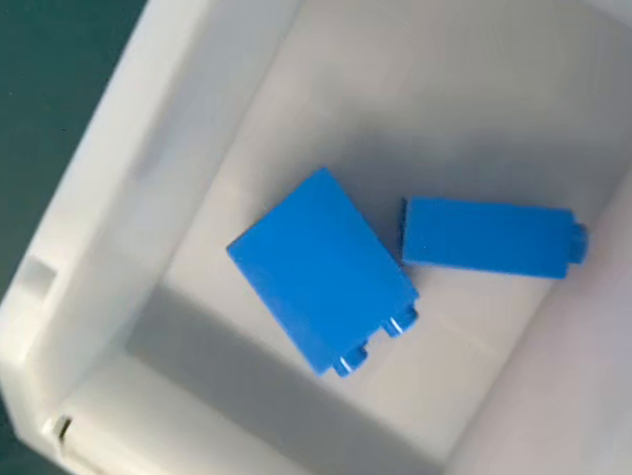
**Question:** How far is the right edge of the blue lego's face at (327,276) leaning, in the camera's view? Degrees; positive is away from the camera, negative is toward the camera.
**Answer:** -3

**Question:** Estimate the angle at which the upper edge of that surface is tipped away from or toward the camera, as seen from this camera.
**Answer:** 5 degrees toward

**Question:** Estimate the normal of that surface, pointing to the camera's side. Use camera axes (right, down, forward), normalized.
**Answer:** x=-0.07, y=0.04, z=-1.00

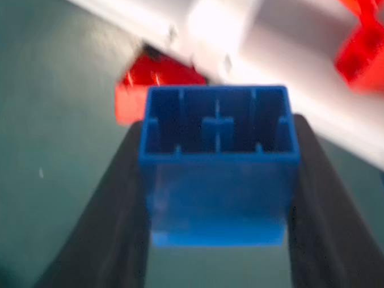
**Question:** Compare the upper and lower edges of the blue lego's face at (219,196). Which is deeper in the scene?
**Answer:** lower

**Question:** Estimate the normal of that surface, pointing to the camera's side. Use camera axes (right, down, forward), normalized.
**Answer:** x=-0.03, y=0.81, z=-0.58

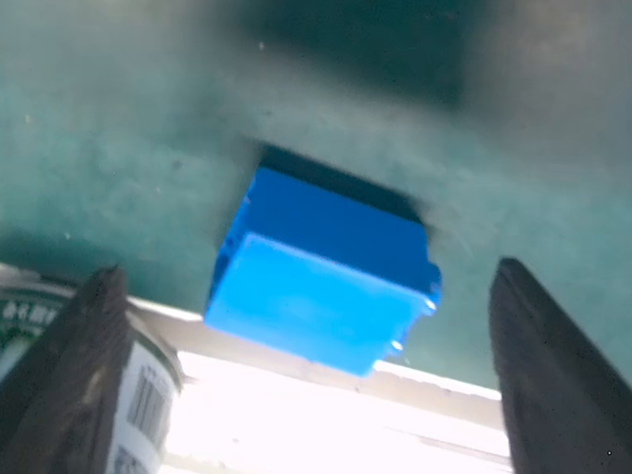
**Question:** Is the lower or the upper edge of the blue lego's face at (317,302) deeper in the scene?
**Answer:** lower

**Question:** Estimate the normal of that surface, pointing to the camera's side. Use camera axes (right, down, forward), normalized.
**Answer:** x=-0.10, y=0.79, z=-0.60

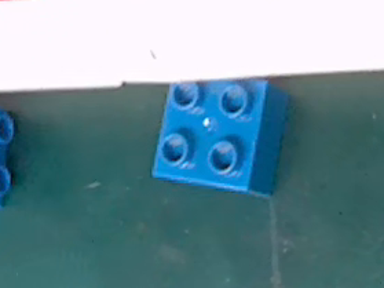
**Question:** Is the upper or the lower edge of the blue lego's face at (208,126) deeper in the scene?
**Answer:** upper

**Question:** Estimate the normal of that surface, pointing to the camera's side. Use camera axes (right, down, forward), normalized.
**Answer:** x=-0.40, y=-0.15, z=-0.90

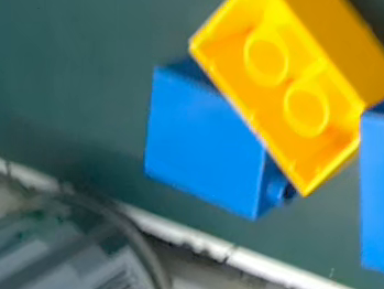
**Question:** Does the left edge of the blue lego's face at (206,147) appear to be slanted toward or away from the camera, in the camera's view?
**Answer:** away

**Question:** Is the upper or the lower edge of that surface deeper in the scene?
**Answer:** lower

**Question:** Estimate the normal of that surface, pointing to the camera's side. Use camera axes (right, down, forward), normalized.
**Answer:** x=-0.68, y=0.34, z=-0.65

